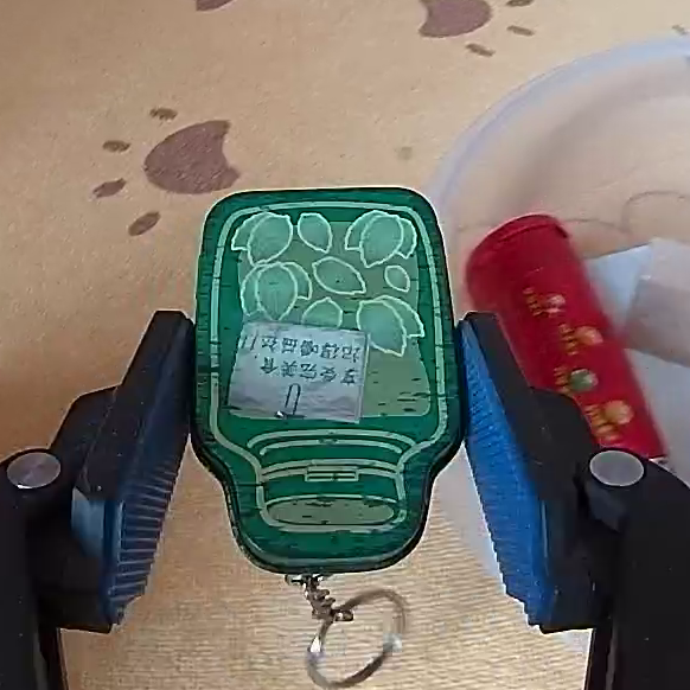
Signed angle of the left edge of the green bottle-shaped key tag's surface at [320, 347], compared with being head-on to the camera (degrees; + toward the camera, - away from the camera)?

-3

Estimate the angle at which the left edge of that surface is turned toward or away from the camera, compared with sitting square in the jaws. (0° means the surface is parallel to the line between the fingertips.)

2 degrees away from the camera.

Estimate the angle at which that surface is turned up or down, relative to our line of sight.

21 degrees up.

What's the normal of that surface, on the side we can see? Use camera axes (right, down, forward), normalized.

x=-0.02, y=-0.36, z=-0.93

